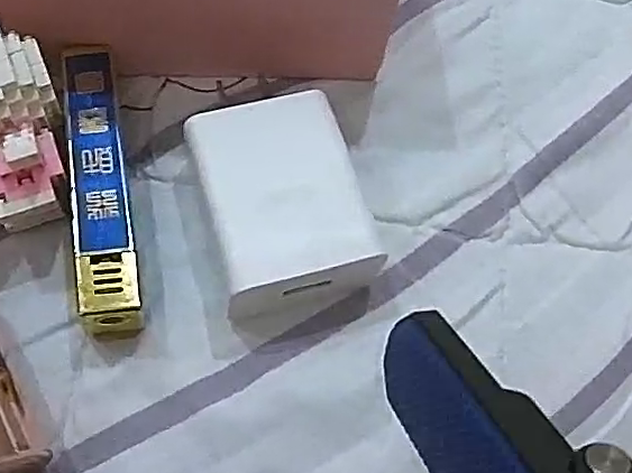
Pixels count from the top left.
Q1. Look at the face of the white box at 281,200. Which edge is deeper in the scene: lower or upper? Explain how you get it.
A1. Normal (right, down, forward): x=0.14, y=-0.40, z=-0.91
Result: upper

